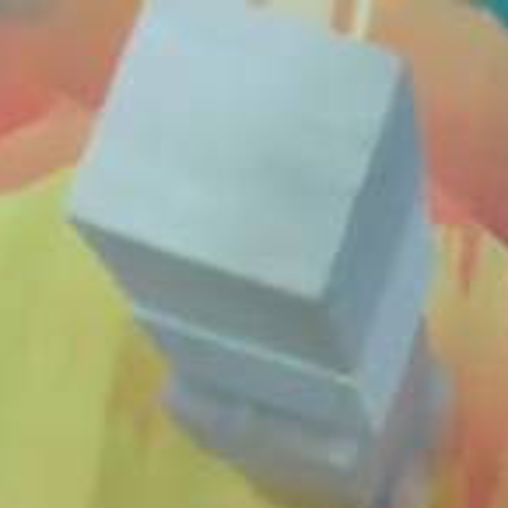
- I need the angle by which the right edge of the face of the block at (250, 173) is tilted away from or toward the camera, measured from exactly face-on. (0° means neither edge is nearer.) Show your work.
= Normal (right, down, forward): (-0.15, -0.29, -0.95)
Result: Toward the camera by 9 degrees
